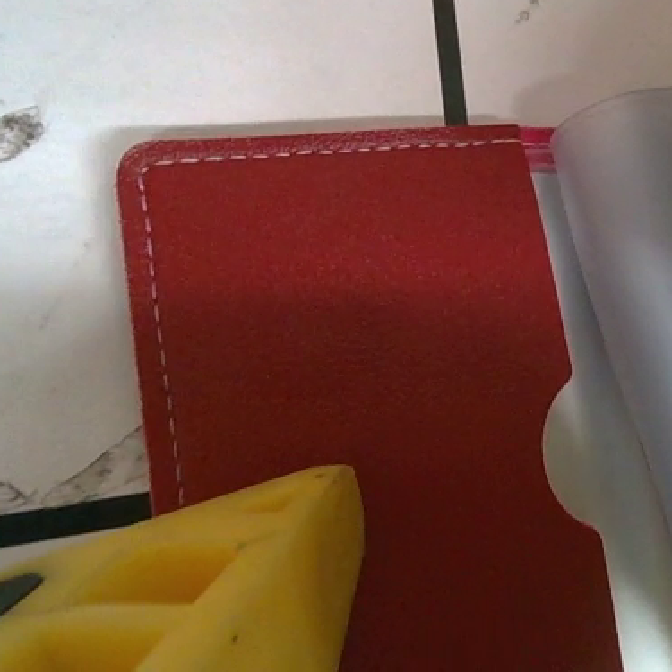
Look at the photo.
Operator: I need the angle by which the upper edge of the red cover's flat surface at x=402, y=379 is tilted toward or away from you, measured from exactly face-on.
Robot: away by 1°
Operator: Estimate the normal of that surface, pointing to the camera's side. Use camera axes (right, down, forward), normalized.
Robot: (0.07, -0.07, -1.00)
